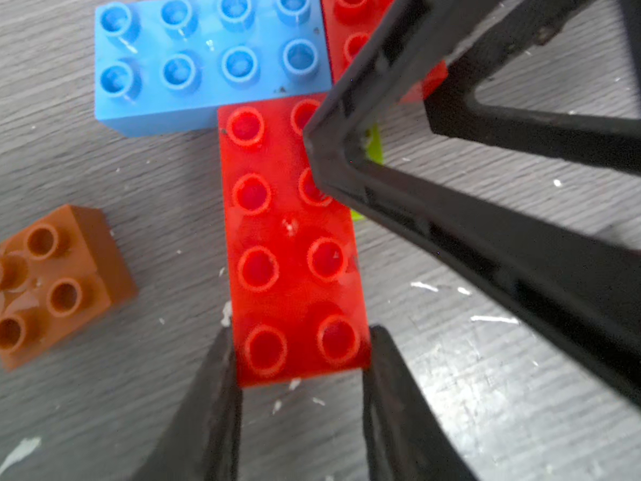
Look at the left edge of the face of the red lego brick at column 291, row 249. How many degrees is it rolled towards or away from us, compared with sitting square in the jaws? Towards us by 2 degrees
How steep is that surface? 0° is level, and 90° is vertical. 2 degrees
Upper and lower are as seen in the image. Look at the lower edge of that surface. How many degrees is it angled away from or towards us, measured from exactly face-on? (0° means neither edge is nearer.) 0 degrees
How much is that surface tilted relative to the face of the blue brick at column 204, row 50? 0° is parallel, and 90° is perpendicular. 2 degrees
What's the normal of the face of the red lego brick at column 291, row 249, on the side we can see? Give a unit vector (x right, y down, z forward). (0.10, -0.03, -0.99)
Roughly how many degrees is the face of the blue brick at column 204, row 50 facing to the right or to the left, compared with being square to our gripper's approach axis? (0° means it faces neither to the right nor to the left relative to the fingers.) To the right by 1 degree
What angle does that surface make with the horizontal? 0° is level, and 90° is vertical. 2 degrees
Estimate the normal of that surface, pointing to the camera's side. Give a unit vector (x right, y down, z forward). (0.07, 0.00, -1.00)
